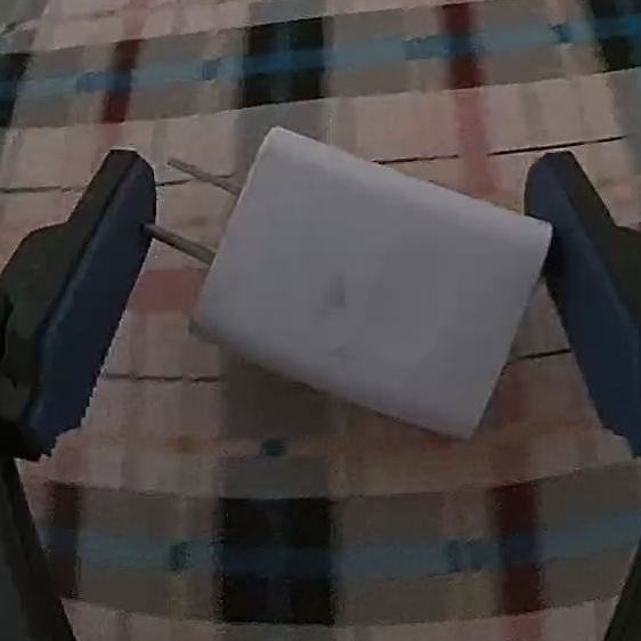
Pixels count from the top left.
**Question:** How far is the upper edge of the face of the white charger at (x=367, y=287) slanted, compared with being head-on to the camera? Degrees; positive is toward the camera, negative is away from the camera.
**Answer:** 6

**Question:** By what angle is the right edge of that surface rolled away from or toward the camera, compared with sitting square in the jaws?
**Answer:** 6° toward the camera

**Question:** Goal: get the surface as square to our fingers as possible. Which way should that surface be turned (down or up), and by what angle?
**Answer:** turn it 33° down

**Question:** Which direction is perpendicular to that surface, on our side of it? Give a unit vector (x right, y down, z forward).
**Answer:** [-0.12, 0.16, -0.98]

